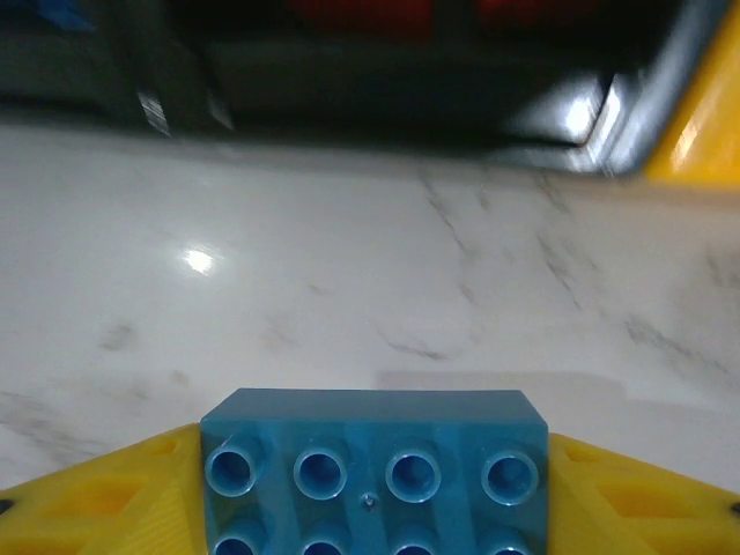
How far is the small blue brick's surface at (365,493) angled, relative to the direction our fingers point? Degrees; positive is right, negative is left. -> -3
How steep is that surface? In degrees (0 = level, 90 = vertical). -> 4°
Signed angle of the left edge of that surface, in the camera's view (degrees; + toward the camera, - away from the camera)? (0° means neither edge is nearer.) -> -4
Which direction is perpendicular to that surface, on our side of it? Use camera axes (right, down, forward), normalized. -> (-0.06, 0.00, -1.00)
